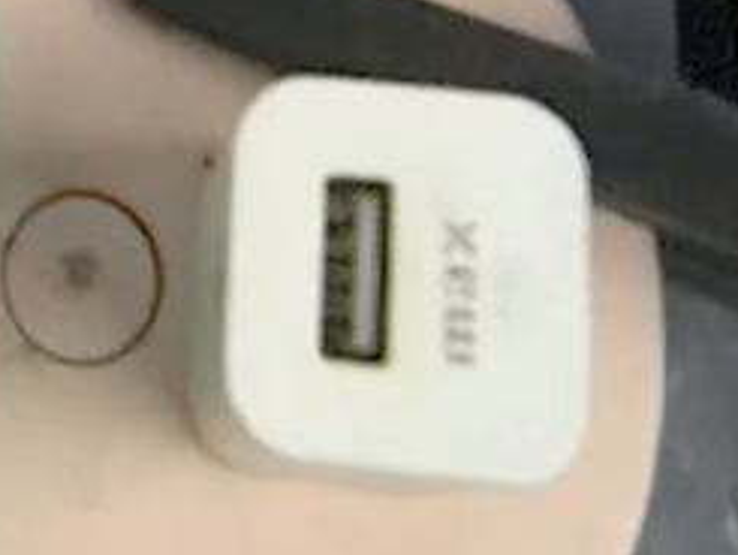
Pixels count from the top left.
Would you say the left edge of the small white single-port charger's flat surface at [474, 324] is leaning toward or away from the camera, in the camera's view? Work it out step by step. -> Normal (right, down, forward): (0.19, -0.12, -0.97)
Result: Toward the camera.
